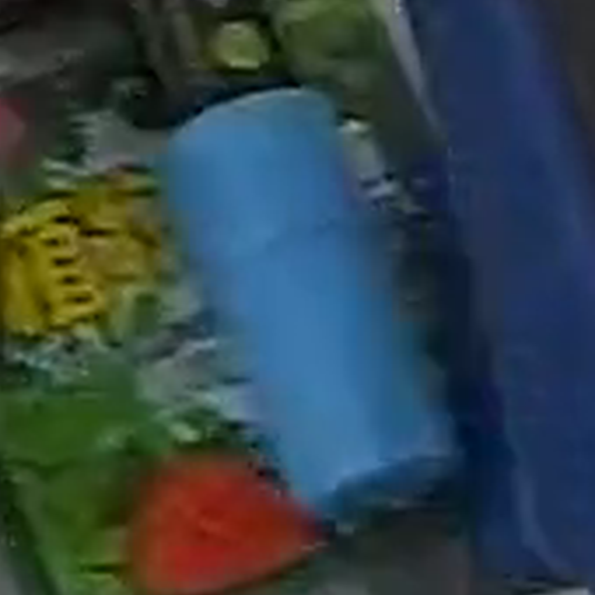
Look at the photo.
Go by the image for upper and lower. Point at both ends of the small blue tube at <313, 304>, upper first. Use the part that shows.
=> <238, 95> and <388, 512>
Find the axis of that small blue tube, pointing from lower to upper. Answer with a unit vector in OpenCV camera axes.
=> (-0.32, -0.92, 0.22)
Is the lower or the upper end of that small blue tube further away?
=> upper
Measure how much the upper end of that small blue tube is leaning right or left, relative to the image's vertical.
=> left by 20°
